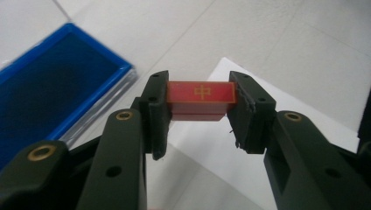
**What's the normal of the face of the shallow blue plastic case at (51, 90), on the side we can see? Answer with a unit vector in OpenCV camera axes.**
(0.07, -0.38, -0.92)

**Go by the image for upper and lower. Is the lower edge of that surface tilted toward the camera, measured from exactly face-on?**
Yes

